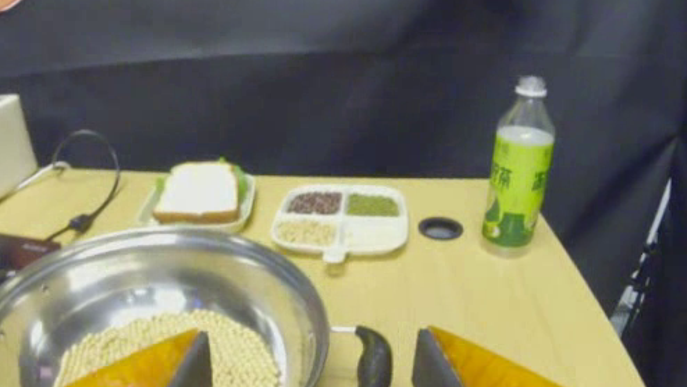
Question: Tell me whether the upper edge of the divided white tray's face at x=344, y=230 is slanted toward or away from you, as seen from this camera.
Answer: Away

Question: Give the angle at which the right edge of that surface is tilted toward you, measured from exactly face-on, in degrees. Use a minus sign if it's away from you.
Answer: 1

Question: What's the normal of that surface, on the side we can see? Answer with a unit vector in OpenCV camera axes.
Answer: x=-0.01, y=-0.88, z=-0.47

